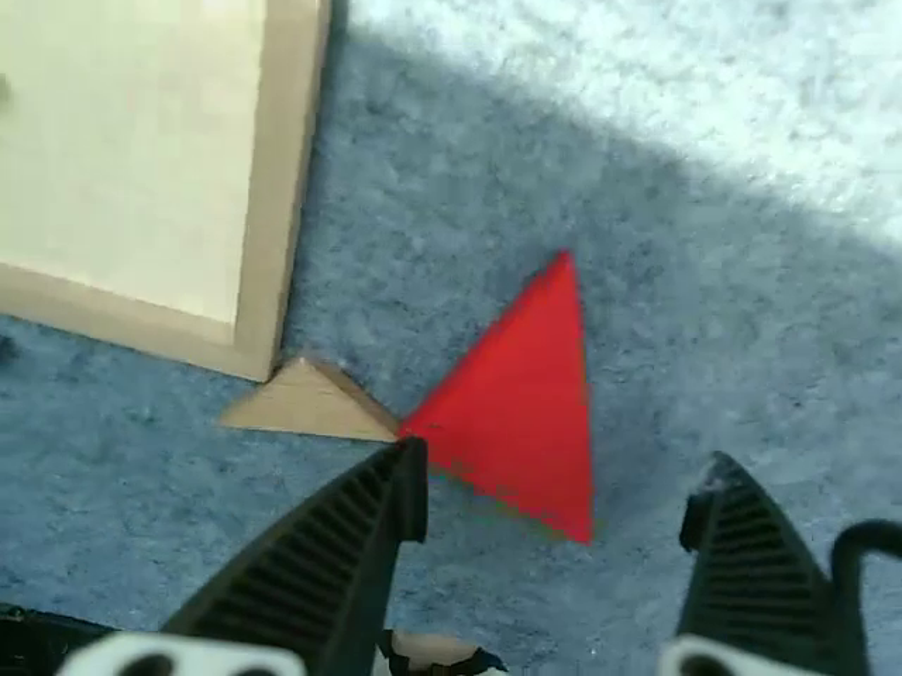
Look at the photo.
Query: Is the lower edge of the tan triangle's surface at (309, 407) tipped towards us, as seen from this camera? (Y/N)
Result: N
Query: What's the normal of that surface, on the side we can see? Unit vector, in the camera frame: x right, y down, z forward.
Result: (-0.06, 0.53, -0.85)
